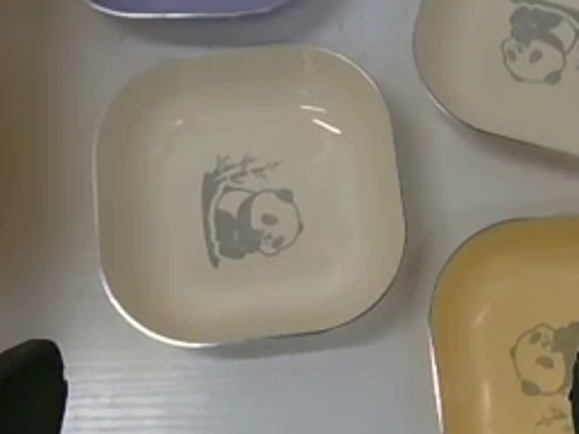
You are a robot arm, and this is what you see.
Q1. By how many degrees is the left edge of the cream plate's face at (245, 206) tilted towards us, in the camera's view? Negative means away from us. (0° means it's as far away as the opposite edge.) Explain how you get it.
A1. Normal (right, down, forward): (-0.06, -0.26, -0.96)
Result: -6

